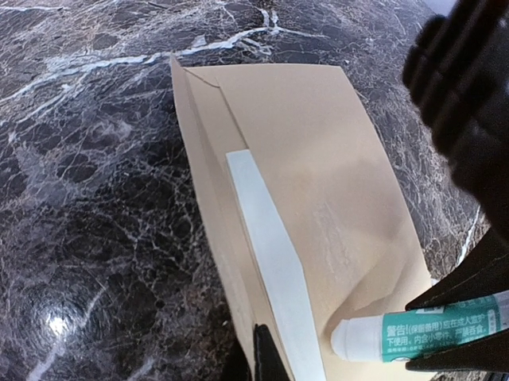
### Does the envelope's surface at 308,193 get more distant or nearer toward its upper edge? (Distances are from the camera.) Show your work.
Normal (right, down, forward): (0.29, -0.32, -0.90)
Result: More distant

